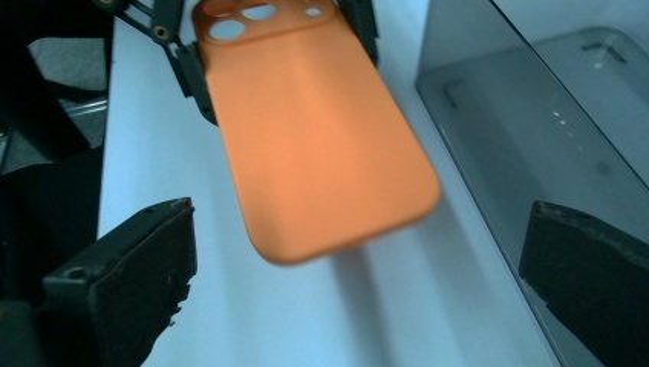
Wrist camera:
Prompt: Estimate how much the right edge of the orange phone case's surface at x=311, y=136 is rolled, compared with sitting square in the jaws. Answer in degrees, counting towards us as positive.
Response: 0

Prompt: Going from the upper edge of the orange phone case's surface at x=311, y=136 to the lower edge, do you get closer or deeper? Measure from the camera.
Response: closer

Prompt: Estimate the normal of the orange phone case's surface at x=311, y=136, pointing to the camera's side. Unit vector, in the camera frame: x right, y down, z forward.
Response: (0.01, -0.45, -0.89)

